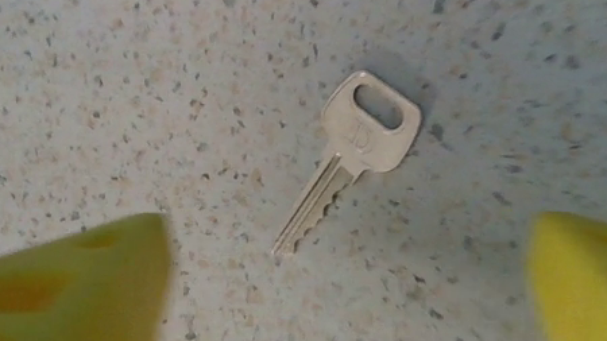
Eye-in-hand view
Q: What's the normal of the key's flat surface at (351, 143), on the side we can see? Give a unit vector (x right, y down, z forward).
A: x=-0.43, y=0.03, z=-0.90
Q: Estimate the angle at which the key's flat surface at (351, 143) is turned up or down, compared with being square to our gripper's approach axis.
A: 38° up
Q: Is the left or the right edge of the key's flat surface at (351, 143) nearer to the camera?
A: the right edge
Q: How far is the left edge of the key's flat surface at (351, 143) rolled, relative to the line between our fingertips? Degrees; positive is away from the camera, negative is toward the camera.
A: 21
